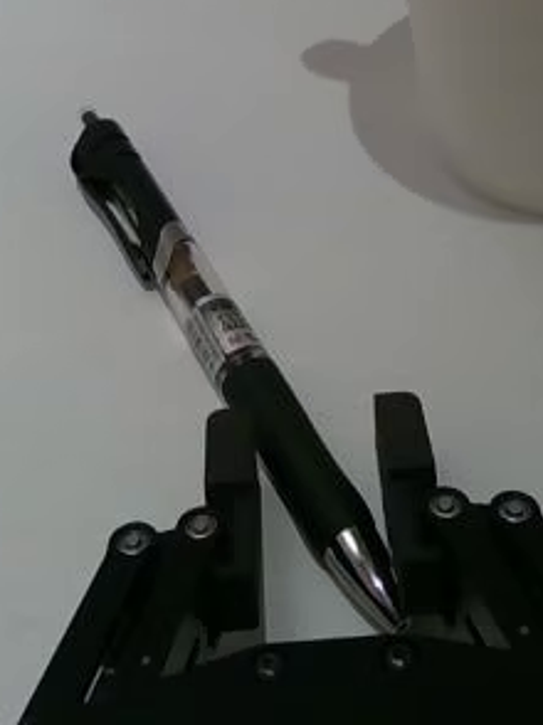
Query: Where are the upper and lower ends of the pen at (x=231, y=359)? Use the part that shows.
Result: (x=77, y=117) and (x=401, y=625)
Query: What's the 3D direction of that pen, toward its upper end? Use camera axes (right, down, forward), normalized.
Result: (-0.47, -0.68, 0.57)
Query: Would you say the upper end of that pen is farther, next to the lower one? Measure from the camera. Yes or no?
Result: yes
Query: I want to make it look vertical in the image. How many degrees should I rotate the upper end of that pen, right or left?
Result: turn it right by 33°
